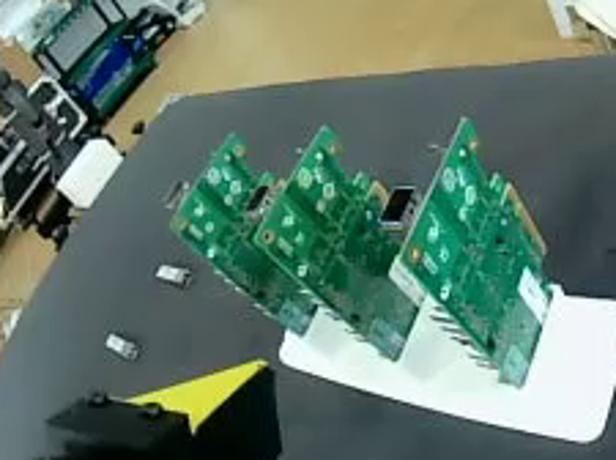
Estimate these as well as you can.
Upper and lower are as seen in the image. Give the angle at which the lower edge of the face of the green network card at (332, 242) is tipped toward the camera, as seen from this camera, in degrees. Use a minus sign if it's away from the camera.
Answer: -8
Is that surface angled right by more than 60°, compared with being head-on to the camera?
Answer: No
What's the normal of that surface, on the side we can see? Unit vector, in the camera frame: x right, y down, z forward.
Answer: x=0.64, y=0.09, z=-0.76
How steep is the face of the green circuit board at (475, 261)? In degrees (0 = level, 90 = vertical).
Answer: 89°
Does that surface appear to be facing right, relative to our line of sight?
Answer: Yes
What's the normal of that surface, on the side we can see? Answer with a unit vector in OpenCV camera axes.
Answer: x=0.66, y=0.11, z=-0.74
